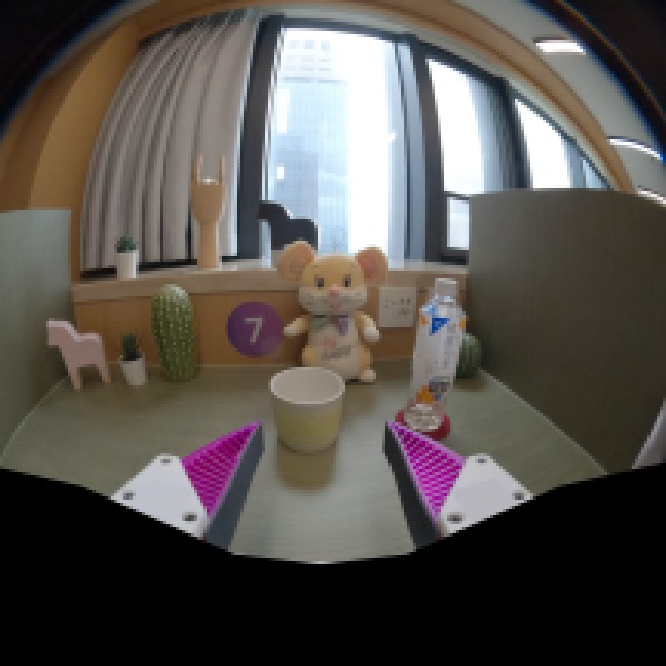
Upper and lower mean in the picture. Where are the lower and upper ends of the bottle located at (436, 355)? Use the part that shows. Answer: (420, 431) and (446, 278)
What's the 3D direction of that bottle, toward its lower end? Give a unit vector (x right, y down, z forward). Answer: (-0.05, 0.96, 0.26)
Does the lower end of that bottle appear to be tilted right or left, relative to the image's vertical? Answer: left
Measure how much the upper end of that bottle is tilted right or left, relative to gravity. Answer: 0 degrees
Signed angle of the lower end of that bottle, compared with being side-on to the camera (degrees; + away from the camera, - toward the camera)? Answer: 19
